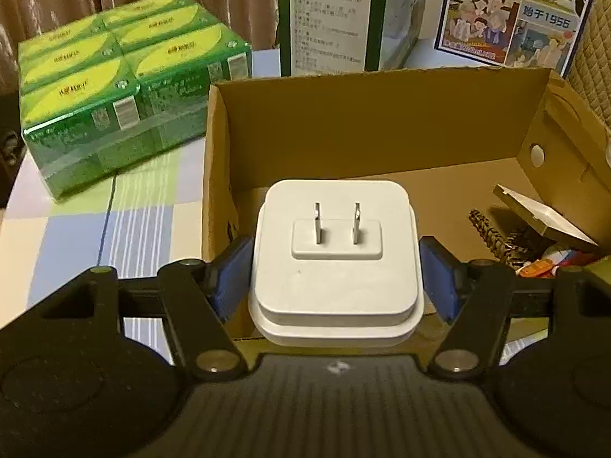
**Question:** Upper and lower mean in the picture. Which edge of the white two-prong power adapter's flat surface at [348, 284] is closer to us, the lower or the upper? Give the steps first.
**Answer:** Normal (right, down, forward): x=-0.06, y=-0.56, z=-0.83
Result: The lower edge

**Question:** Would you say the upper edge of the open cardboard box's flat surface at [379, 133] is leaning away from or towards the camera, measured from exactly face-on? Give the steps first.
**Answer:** Normal (right, down, forward): x=0.15, y=0.80, z=-0.58
Result: Towards the camera

